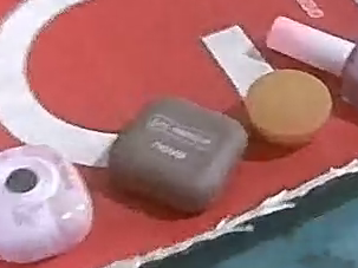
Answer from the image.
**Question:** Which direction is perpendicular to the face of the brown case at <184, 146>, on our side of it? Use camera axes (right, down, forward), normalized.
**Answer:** x=0.03, y=-0.62, z=-0.78

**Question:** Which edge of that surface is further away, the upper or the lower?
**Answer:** Upper.

